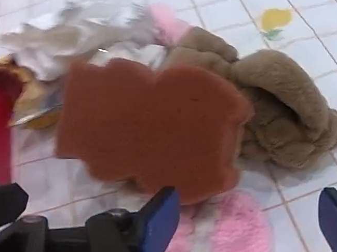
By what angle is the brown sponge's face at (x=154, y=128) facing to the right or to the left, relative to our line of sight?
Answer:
28° to the left.
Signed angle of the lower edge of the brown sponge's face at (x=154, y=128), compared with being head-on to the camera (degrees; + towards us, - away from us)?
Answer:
-8
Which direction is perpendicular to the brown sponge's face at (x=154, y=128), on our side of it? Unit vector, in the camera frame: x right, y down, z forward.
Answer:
x=-0.43, y=0.11, z=-0.90
